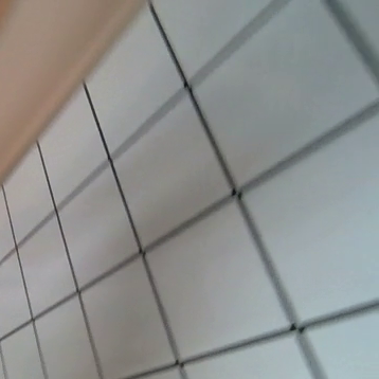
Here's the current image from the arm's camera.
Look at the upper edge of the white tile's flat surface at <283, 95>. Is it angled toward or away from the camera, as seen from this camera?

Away from the camera

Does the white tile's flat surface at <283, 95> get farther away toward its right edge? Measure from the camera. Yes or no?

No

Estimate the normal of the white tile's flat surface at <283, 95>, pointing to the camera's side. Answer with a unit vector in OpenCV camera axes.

x=-0.60, y=-0.11, z=-0.79

